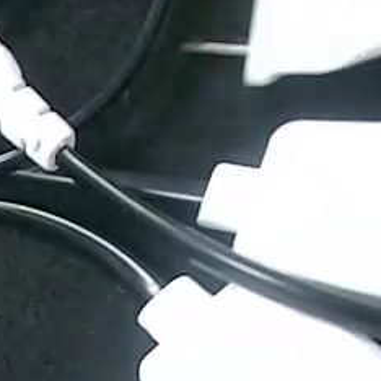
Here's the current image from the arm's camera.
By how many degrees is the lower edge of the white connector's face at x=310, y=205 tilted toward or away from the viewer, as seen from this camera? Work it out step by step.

Normal (right, down, forward): [0.01, -0.37, -0.93]
Result: 20° toward the viewer.

